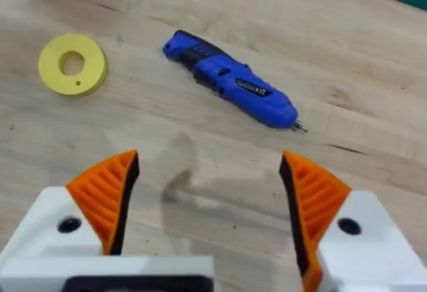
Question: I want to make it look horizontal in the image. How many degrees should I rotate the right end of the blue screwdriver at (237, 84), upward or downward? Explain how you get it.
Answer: Ends: right (305, 131); left (169, 37)
Result: turn it 35° upward

